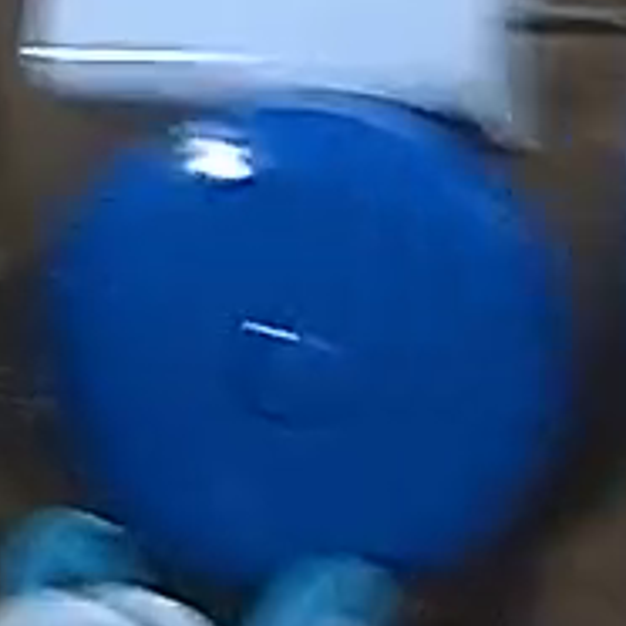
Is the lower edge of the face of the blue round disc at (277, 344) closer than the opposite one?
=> No
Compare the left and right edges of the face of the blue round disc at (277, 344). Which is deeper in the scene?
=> The left edge
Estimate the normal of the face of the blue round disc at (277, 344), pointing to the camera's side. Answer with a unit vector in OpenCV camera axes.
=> [-0.28, 0.19, -0.94]
